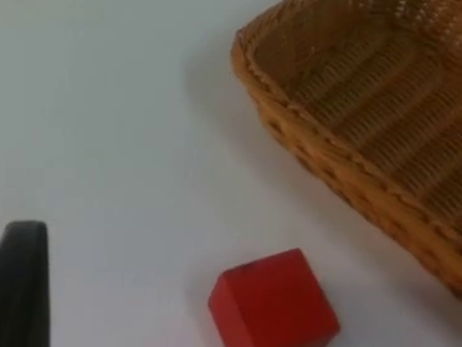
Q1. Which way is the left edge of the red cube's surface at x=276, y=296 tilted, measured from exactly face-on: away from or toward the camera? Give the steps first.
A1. Normal (right, down, forward): (0.21, -0.52, -0.83)
Result: toward the camera

